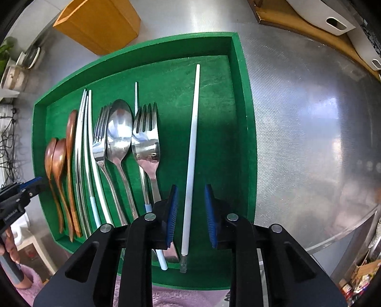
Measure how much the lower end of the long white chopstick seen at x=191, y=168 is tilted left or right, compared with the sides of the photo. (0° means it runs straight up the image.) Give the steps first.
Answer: Ends: lower x=183, y=272; upper x=198, y=64
Result: 4° left
